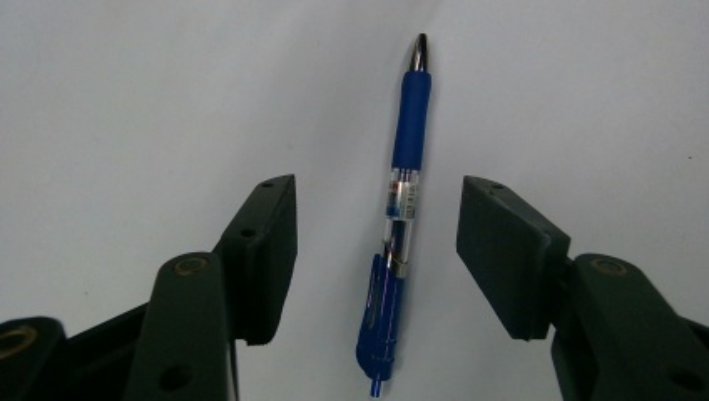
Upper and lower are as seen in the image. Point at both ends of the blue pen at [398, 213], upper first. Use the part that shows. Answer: [425, 34] and [370, 396]
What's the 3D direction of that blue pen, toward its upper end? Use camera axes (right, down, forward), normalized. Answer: [0.14, -0.99, -0.04]
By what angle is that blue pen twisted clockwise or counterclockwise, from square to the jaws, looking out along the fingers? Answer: CW by 9 degrees
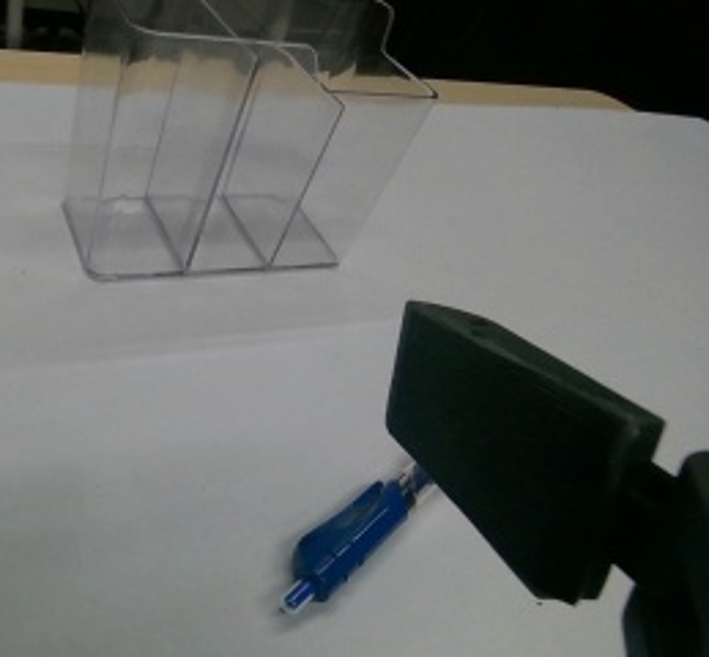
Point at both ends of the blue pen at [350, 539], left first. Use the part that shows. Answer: [278, 605] and [423, 472]
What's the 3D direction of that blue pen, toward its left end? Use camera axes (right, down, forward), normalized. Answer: [-0.54, 0.34, -0.77]
